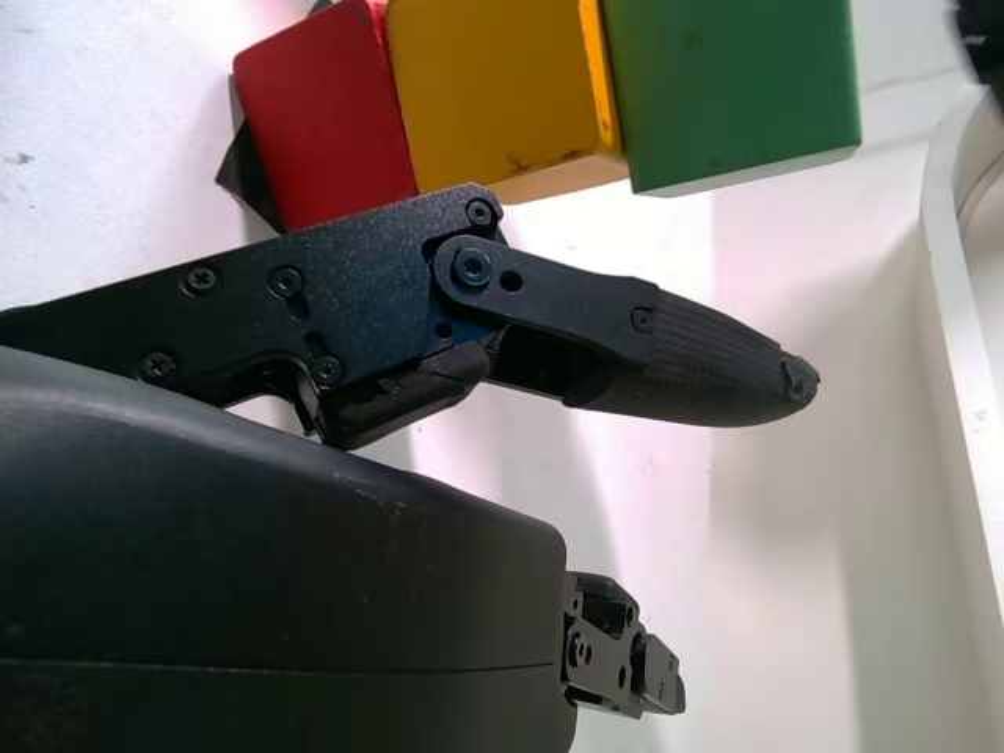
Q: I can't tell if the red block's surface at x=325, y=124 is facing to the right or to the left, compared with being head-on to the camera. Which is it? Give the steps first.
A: Normal (right, down, forward): [-0.40, 0.36, -0.84]
Result: Left.
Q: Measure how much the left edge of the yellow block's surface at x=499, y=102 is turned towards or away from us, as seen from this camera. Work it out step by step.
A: Normal (right, down, forward): [-0.43, 0.22, -0.88]
Result: Away by 26 degrees.
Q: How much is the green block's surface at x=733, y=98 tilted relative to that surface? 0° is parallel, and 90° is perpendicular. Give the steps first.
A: Normal (right, down, forward): [-0.40, 0.29, -0.87]
Other normal: [-0.43, 0.22, -0.88]
Result: 4 degrees.
